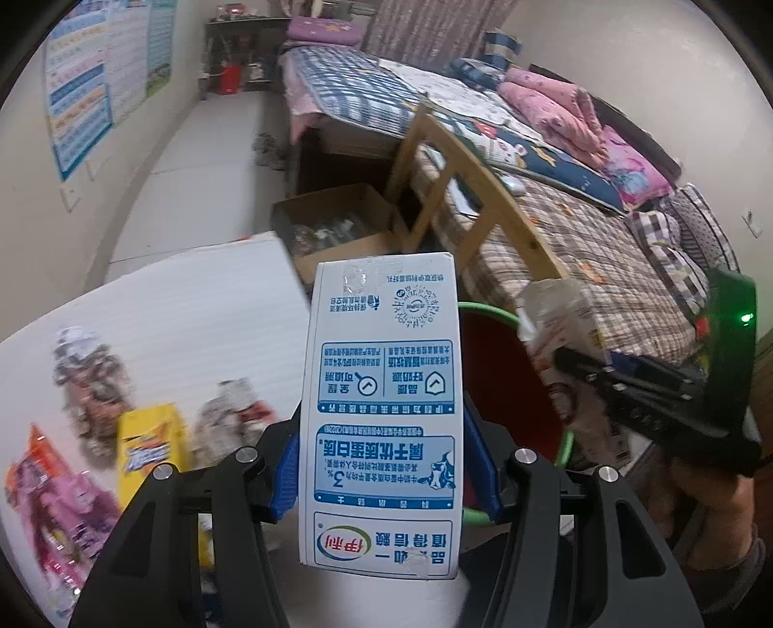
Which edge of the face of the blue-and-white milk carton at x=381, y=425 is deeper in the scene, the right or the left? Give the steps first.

Normal (right, down, forward): x=-0.21, y=-0.39, z=-0.89
Result: The left edge.

